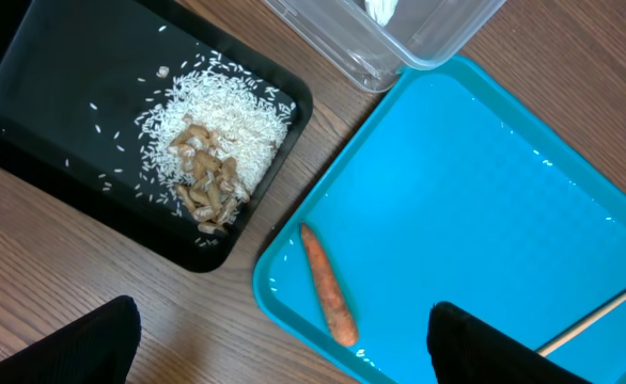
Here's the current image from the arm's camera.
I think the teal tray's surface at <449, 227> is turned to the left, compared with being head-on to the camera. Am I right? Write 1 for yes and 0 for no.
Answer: 0
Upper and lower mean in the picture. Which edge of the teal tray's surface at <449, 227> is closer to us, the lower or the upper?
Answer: the upper edge
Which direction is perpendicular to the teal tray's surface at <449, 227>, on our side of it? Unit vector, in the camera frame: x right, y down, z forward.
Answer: [0.13, 0.12, -0.98]
